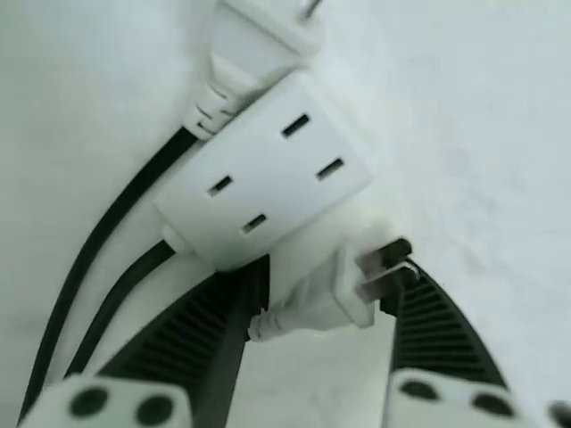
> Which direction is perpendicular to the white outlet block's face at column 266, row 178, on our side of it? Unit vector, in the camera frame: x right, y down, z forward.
[-0.07, 0.43, -0.90]
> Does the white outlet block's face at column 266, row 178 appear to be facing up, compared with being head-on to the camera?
No.
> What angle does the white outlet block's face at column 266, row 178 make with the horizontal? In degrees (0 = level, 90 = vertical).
0 deg.
